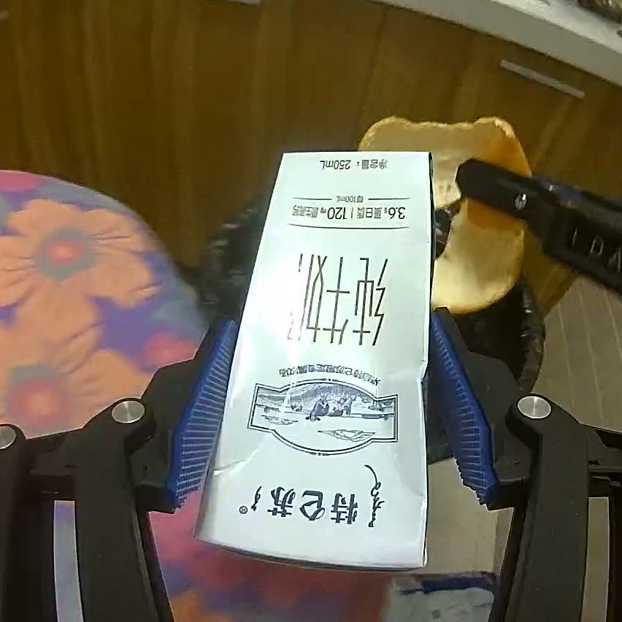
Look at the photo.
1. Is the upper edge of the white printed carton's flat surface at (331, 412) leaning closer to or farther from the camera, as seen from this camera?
farther from the camera
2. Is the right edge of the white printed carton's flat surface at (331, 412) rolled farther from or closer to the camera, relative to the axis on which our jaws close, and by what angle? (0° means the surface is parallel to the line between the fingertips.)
6 degrees closer to the camera
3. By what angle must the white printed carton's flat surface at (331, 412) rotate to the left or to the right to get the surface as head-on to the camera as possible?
turn it 6 degrees to the right
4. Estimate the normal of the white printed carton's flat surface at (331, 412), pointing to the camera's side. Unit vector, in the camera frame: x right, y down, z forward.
[-0.14, -0.55, -0.82]
